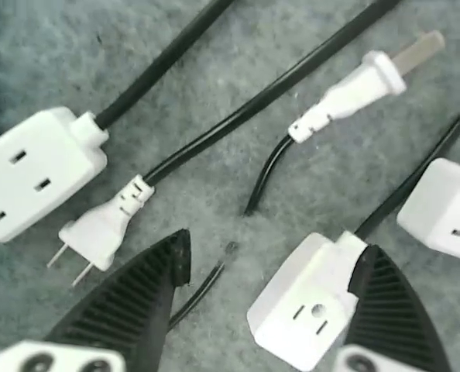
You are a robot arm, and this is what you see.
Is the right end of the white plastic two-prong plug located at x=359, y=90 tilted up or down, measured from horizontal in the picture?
Up

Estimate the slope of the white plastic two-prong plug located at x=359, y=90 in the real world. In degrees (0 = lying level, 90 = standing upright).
3°

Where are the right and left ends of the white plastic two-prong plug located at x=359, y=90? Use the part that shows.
x=443, y=37 and x=289, y=135

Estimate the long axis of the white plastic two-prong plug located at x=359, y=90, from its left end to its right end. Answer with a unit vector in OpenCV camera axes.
(0.83, -0.52, -0.17)

